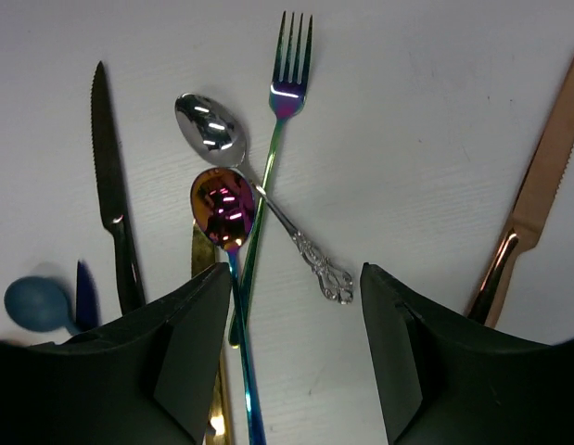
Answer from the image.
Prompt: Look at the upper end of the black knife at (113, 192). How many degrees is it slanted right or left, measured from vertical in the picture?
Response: Left by 9°

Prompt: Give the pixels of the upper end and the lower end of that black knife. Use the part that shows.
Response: (92, 62) and (133, 312)

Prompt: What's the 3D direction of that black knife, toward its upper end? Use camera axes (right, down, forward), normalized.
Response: [-0.19, -0.98, 0.04]

